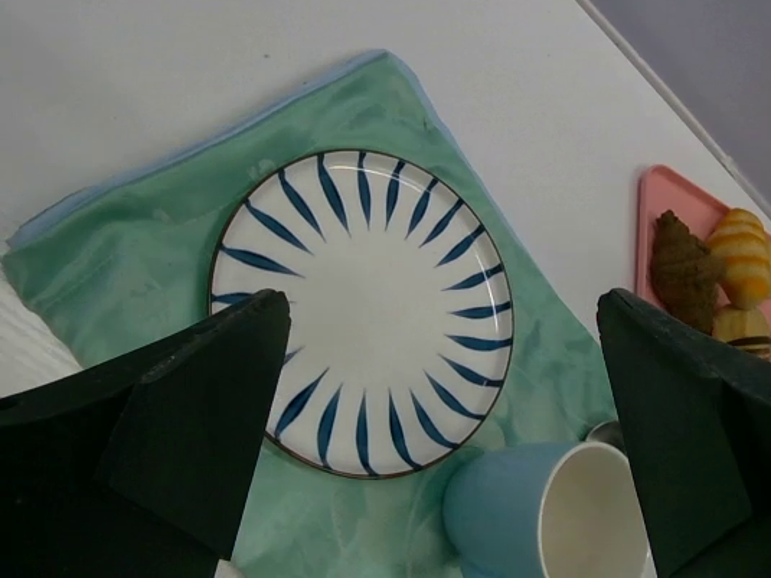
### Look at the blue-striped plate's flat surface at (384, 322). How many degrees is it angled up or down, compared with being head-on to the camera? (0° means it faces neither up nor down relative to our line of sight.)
Up by 10 degrees

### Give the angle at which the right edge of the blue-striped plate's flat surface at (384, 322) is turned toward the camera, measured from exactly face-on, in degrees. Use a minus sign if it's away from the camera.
-26

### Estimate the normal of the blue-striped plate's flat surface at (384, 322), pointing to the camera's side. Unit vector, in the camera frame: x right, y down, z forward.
(0.44, -0.21, -0.87)

